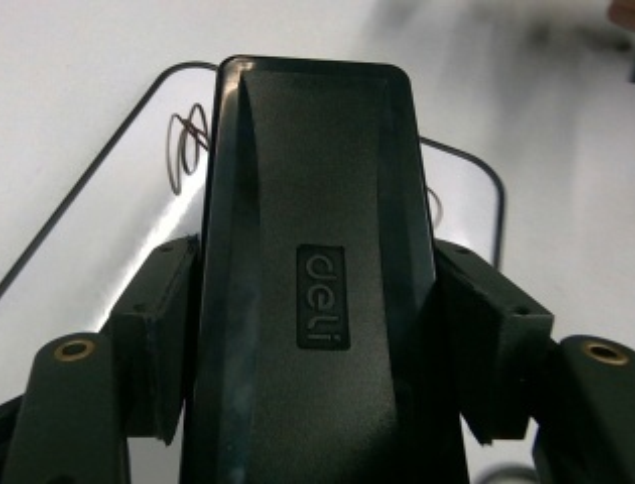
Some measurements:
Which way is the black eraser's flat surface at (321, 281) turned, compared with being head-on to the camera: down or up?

up

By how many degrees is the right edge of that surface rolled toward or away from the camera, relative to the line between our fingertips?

4° away from the camera

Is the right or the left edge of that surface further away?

the right edge

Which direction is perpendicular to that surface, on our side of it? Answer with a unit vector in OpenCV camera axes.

(0.17, -0.39, -0.90)

